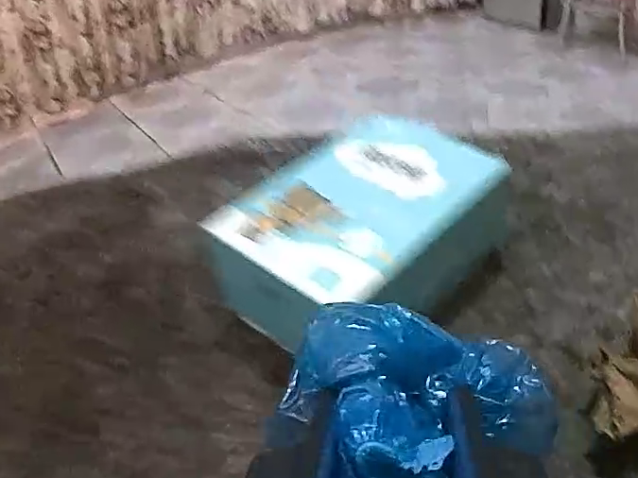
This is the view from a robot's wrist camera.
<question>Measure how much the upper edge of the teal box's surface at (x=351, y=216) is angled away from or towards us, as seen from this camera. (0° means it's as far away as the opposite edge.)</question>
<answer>49° away</answer>
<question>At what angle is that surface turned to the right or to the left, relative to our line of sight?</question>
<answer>4° left</answer>
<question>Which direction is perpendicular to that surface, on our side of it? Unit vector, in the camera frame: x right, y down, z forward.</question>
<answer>[-0.08, -0.73, -0.67]</answer>
